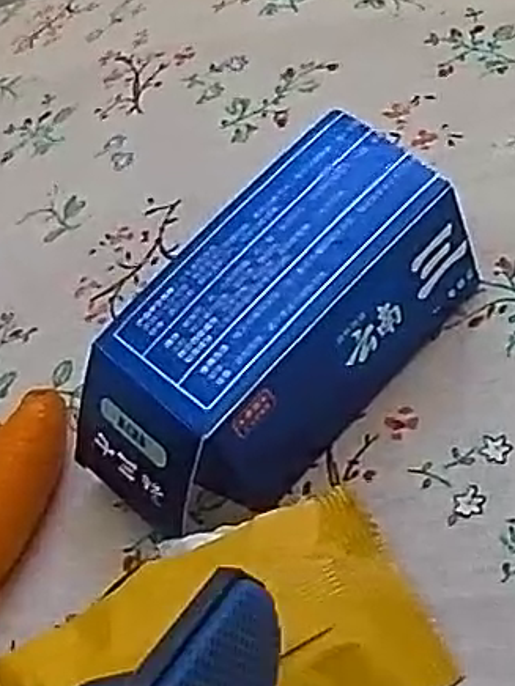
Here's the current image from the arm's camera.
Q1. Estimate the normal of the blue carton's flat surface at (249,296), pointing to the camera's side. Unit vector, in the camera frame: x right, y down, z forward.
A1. (-0.32, -0.56, -0.77)

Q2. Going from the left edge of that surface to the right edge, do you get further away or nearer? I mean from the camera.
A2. Nearer

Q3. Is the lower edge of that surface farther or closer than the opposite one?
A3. Closer

